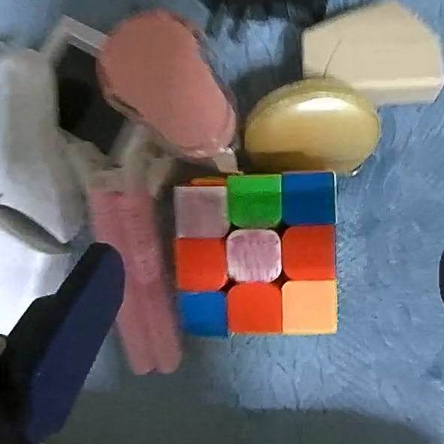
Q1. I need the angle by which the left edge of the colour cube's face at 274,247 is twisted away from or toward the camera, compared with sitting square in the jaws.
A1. away from the camera by 5°

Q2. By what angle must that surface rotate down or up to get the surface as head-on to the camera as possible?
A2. turn it up by 4°

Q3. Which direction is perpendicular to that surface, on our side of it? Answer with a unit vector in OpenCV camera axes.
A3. [-0.21, 0.01, -0.98]

